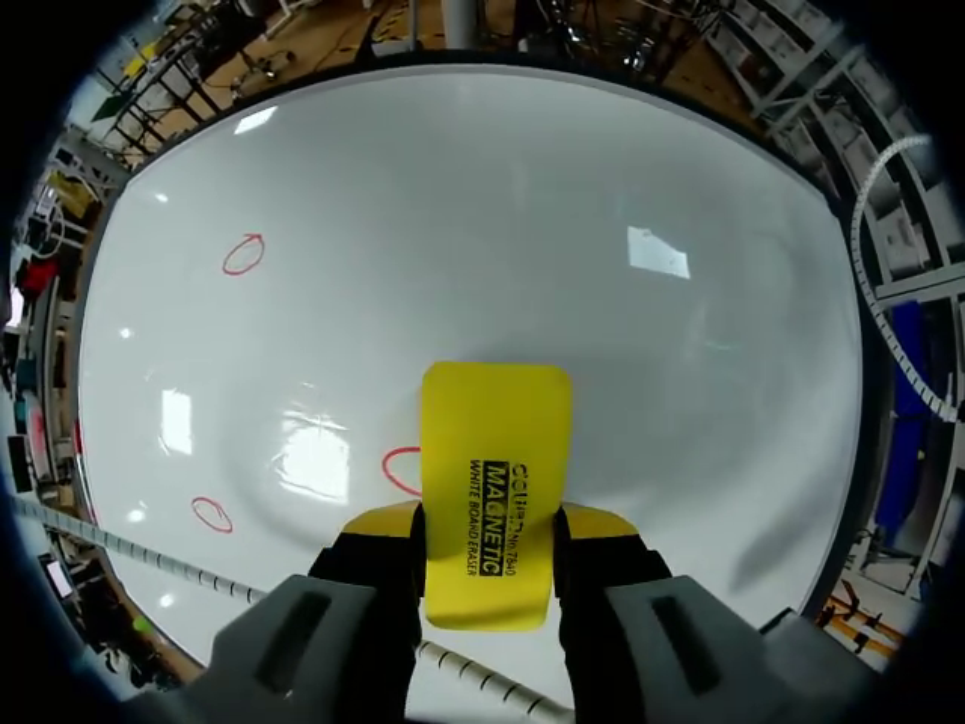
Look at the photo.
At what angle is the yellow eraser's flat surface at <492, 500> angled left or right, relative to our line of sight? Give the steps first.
Normal (right, down, forward): (0.01, -0.07, -1.00)
Result: Right by 2°
